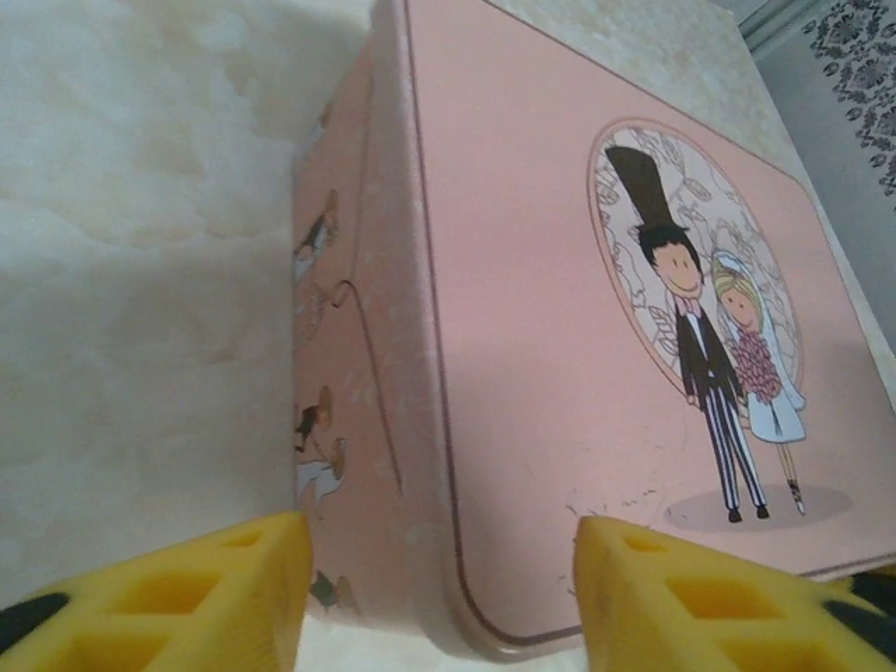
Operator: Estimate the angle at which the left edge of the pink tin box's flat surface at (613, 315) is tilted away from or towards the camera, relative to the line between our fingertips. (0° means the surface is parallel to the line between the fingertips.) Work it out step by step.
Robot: Normal (right, down, forward): x=0.55, y=-0.34, z=-0.77
Line between the fingertips: x=1.00, y=0.01, z=0.01
Result: 33° towards the camera
